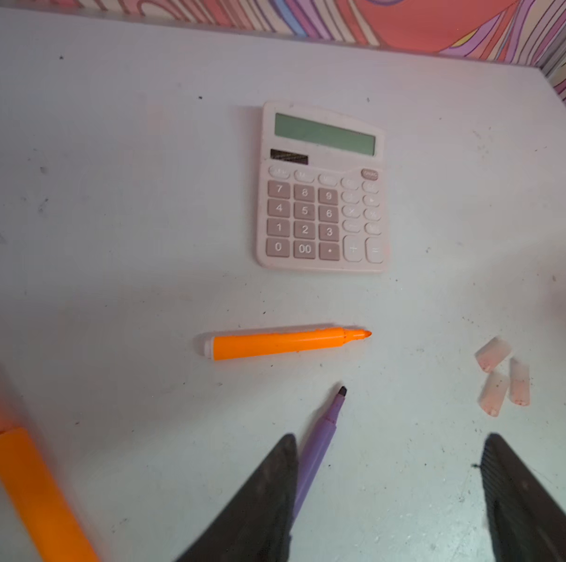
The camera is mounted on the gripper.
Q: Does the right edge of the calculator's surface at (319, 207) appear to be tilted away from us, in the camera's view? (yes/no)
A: yes
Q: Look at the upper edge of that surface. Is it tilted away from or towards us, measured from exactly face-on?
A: away
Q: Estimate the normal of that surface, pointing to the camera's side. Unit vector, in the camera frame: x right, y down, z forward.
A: x=0.09, y=-0.27, z=-0.96
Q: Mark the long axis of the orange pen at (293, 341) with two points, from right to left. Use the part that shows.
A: (370, 333) and (204, 351)
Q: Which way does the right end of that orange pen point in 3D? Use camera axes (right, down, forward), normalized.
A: x=0.99, y=-0.03, z=0.12
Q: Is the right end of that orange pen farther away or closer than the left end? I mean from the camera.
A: farther away
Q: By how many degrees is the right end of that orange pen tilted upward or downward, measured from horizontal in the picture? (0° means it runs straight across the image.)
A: 6 degrees up
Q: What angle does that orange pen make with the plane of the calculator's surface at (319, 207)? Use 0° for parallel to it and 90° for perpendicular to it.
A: 1 degree
